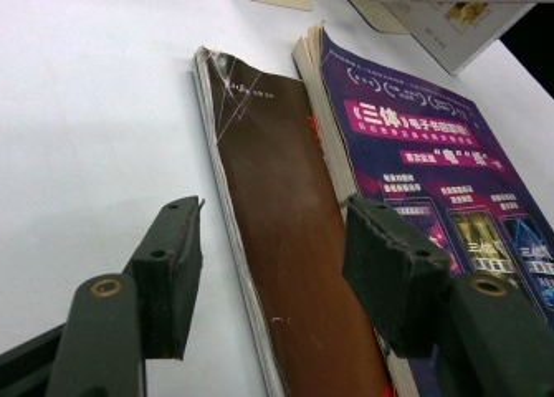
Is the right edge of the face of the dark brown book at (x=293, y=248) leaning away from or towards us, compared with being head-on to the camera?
Away from us
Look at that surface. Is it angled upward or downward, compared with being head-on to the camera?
Upward
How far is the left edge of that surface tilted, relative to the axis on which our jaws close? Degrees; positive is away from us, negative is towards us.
-25
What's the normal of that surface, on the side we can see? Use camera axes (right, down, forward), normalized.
[0.48, -0.48, -0.73]
